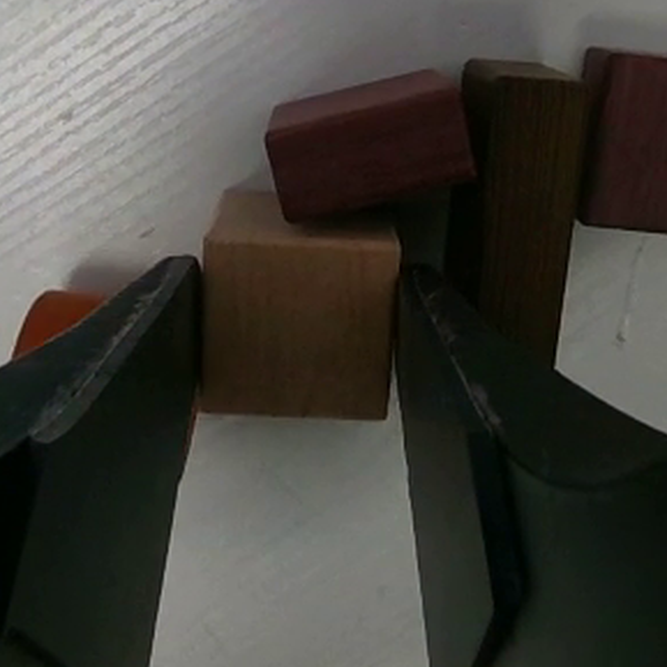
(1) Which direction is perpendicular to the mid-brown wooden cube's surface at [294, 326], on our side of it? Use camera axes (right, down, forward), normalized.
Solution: x=0.01, y=0.38, z=-0.92
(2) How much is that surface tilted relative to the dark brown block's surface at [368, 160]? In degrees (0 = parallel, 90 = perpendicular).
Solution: 1°
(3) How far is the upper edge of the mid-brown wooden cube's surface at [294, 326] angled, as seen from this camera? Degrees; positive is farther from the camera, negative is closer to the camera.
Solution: -22
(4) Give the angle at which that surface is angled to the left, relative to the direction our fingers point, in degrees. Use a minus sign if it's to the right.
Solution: -1
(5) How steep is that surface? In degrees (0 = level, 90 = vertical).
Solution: 1°
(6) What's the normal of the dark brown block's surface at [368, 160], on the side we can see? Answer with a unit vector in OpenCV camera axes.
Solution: x=0.00, y=0.39, z=-0.92
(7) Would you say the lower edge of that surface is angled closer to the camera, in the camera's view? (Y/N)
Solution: N
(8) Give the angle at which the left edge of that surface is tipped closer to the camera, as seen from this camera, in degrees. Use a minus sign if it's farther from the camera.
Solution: 2
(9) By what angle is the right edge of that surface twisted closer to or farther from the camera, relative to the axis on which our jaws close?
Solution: 0°
